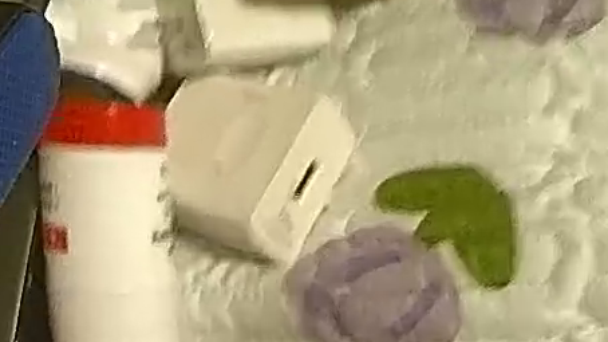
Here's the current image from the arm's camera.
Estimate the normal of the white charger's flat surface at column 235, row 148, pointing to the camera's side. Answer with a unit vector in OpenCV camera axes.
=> (-0.29, -0.52, -0.80)
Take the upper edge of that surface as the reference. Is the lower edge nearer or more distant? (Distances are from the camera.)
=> nearer
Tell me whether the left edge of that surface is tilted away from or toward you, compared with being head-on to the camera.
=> away
